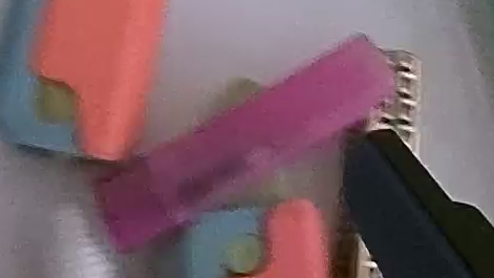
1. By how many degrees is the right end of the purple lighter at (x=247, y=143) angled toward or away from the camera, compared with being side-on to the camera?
9° away
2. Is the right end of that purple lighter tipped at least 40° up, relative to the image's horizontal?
no
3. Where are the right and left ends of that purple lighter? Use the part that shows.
(x=387, y=56) and (x=101, y=221)
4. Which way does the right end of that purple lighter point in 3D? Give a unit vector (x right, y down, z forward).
[0.86, -0.49, 0.15]
